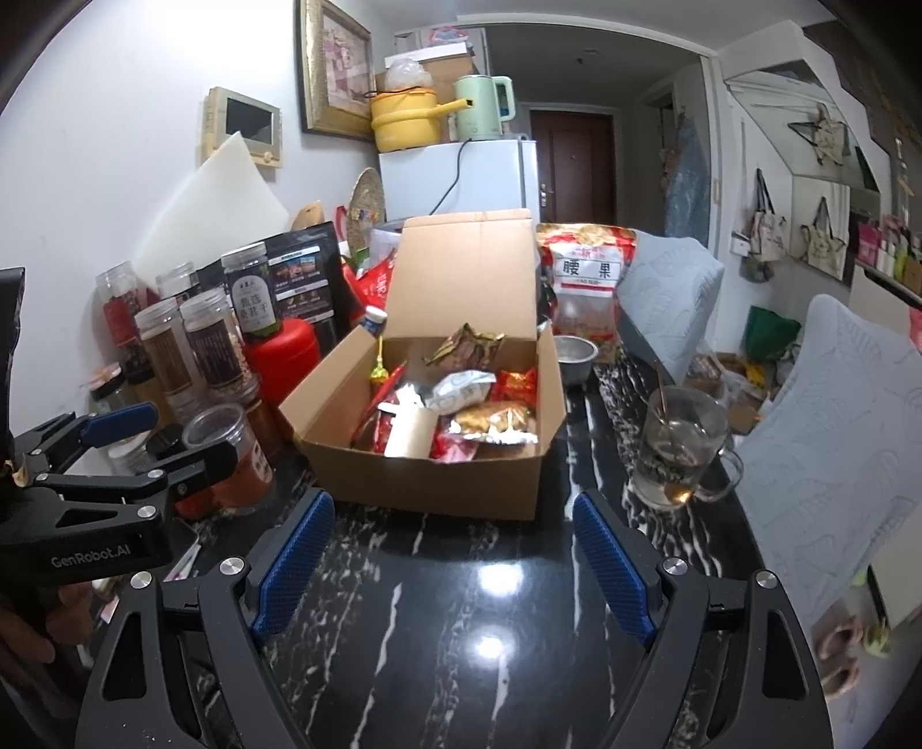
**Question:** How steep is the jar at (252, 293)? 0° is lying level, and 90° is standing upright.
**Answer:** 87 degrees

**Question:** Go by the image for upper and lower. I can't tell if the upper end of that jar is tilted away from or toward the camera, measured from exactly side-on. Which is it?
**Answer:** toward

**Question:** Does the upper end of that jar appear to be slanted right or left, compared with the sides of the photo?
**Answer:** left

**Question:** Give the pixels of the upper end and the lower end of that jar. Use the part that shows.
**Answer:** (242, 246) and (263, 339)

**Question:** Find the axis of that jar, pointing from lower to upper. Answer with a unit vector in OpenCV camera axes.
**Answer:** (-0.06, -0.89, -0.45)

